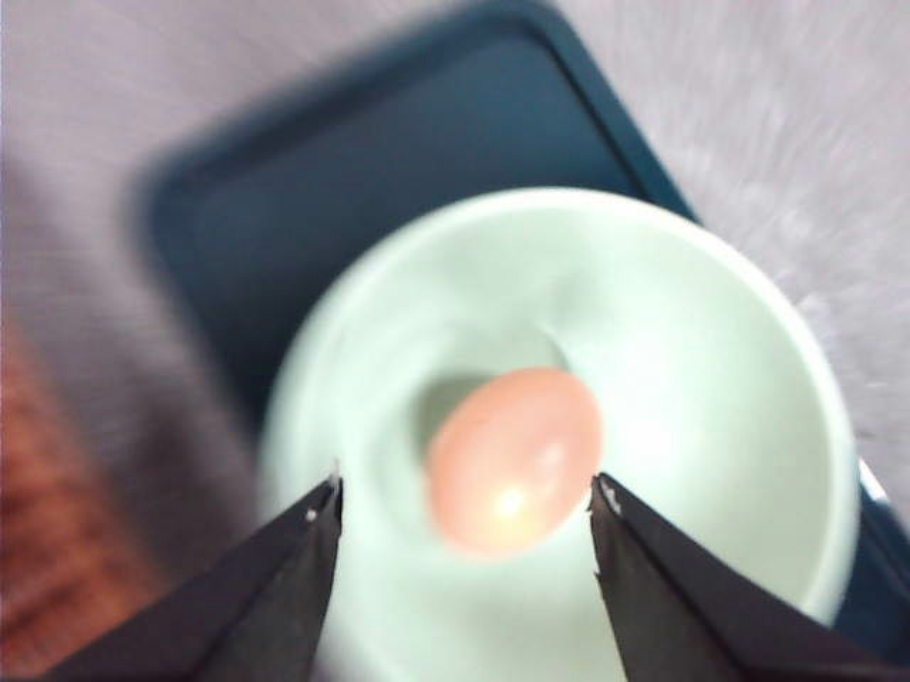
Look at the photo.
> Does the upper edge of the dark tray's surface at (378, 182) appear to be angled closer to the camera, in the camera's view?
No.
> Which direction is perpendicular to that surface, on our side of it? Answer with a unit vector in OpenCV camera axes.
x=0.05, y=-0.14, z=-0.99
